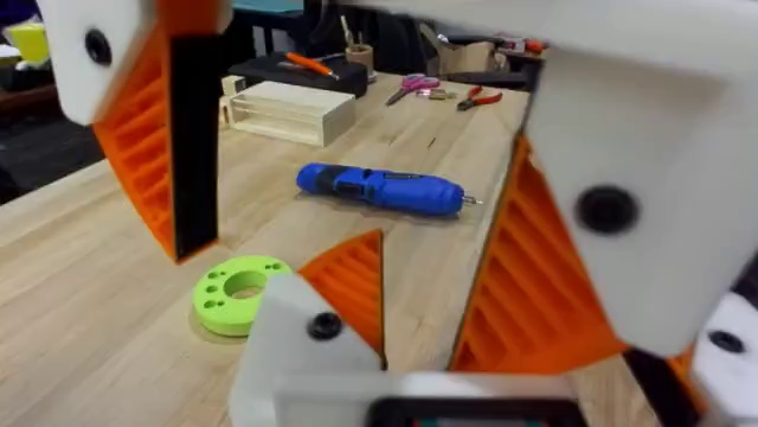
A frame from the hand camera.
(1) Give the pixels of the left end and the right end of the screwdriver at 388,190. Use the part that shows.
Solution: 297,174 and 481,205
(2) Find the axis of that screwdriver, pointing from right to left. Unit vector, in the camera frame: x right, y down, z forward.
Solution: x=-0.94, y=-0.17, z=0.29
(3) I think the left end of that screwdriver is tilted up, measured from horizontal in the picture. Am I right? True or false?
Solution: True.
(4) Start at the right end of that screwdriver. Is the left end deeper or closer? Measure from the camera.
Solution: Deeper.
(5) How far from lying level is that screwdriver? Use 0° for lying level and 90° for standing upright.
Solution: 2°.
